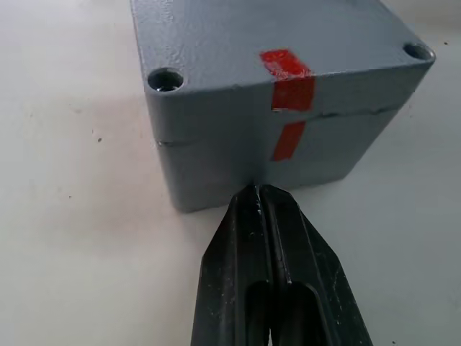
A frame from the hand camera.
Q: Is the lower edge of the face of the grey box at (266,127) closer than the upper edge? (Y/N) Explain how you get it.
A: Normal (right, down, forward): x=0.22, y=0.81, z=-0.55
Result: N
